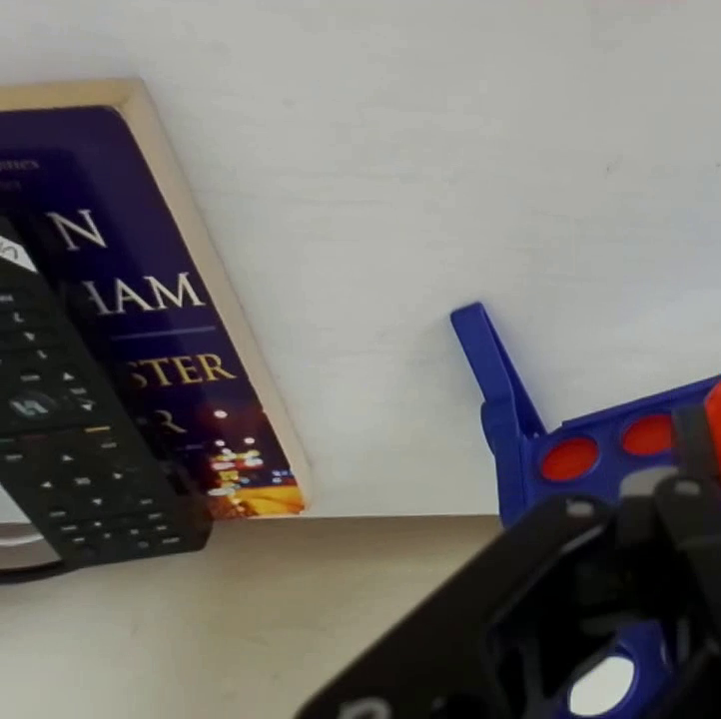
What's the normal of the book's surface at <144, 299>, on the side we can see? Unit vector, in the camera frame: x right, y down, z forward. x=-0.11, y=0.62, z=-0.78
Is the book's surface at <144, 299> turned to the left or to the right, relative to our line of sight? left
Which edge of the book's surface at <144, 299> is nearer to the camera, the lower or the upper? upper
